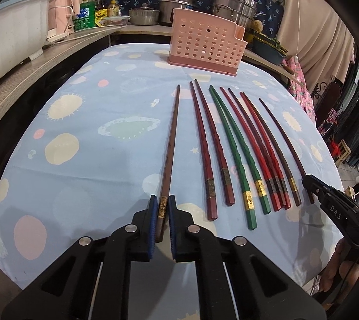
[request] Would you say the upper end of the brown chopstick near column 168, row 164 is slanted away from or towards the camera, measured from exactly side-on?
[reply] Away from the camera.
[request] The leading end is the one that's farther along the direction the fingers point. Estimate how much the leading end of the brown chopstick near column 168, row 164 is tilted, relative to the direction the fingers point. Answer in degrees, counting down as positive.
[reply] -41
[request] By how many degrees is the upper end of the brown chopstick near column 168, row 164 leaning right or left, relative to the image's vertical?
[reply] 8 degrees right.
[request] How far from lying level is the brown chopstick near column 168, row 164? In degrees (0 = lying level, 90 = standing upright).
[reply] 0 degrees.
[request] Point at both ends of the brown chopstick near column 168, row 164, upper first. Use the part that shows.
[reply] column 178, row 84 and column 157, row 242
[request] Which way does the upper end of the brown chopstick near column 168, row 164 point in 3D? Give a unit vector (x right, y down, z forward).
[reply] (0.07, -0.82, 0.57)
